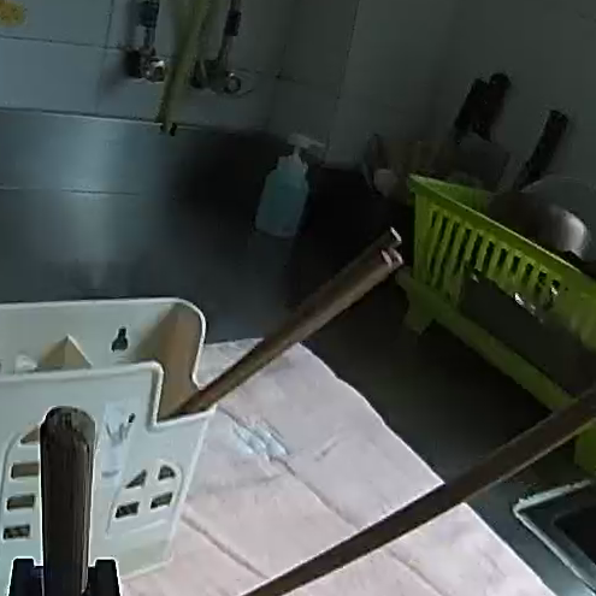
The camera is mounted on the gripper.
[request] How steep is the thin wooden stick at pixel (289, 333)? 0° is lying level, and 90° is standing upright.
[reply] 58°
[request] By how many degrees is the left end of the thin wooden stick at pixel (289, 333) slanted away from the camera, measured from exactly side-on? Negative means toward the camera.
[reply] 21
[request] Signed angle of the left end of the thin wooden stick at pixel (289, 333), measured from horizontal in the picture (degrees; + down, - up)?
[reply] 39
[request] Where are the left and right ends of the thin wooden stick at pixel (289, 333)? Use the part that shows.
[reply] (173, 424) and (403, 241)
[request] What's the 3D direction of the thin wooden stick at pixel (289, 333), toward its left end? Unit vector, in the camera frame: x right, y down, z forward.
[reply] (-0.74, 0.60, 0.31)
